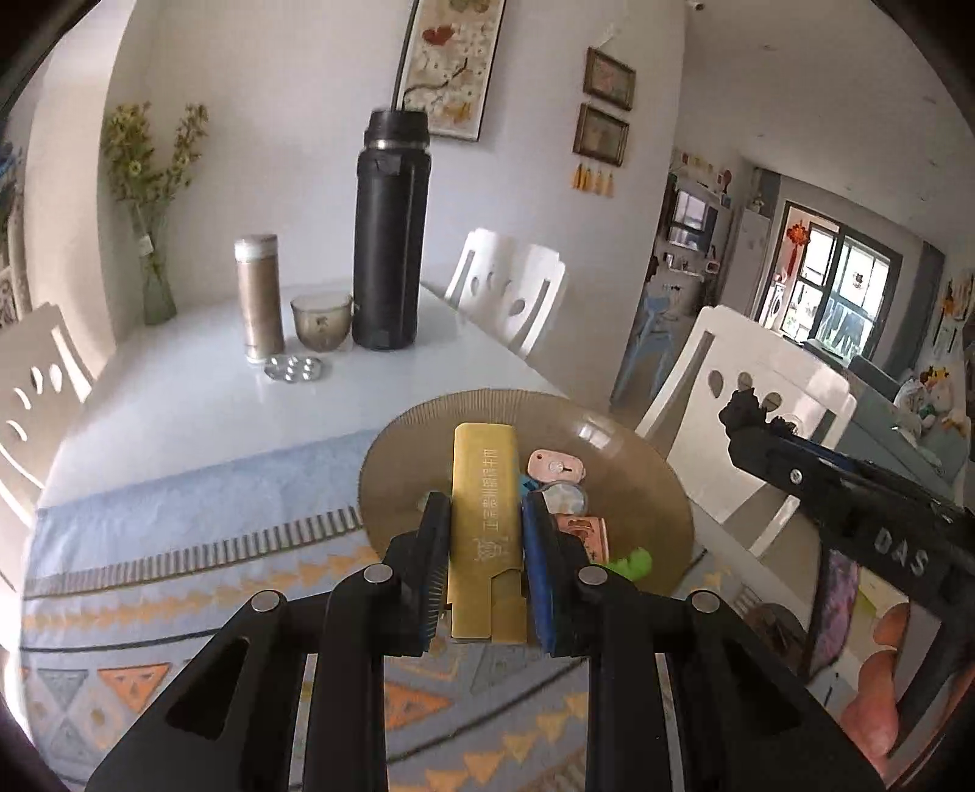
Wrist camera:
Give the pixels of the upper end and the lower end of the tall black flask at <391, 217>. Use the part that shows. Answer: <404, 86> and <387, 351>
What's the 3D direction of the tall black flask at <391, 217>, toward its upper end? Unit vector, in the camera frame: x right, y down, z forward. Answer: x=0.11, y=-0.88, z=-0.47
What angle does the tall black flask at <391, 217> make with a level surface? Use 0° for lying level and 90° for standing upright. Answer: 86 deg
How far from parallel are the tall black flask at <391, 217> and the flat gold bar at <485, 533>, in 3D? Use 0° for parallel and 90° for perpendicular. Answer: 65 deg
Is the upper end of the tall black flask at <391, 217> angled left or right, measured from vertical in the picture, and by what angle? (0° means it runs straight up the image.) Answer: 4 deg right
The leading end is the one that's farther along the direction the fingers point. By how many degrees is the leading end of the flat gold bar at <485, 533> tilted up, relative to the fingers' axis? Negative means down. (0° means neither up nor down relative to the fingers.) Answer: 40
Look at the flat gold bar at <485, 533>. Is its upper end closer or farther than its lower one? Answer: farther
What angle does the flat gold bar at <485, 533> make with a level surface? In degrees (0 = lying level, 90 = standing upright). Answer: 21 deg
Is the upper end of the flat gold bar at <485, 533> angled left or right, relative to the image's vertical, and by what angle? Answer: 1 deg right
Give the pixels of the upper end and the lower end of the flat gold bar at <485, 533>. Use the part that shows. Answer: <486, 422> and <484, 644>
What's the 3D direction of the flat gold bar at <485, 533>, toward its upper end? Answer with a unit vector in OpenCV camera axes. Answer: x=0.00, y=-0.80, z=0.60
